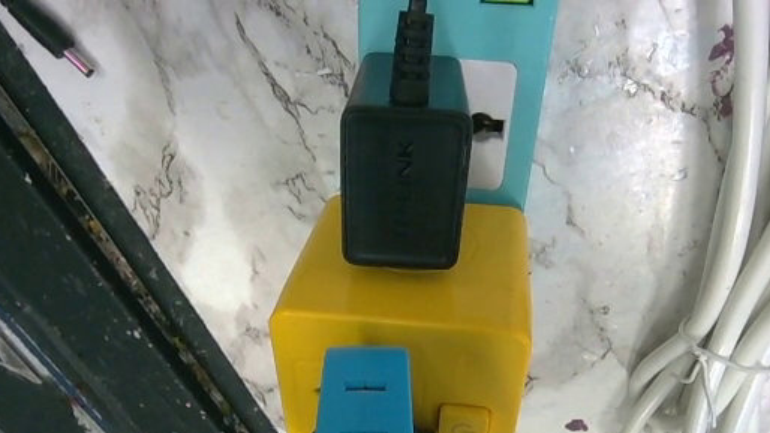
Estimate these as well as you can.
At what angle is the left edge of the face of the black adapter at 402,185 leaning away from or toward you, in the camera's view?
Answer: 7° away from me.
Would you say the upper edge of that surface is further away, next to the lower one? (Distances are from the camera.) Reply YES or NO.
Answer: NO
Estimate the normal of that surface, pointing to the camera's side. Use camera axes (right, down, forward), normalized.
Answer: [-0.14, 0.41, -0.90]
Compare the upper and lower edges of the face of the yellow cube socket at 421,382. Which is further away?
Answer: The lower edge.
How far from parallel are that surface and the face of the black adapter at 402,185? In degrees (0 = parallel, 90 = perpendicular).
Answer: 1°.
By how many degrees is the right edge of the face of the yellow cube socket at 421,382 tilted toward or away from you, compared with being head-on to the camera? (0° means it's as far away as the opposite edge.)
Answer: 7° toward me.
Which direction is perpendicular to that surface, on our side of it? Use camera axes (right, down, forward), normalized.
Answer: [-0.14, 0.41, -0.90]
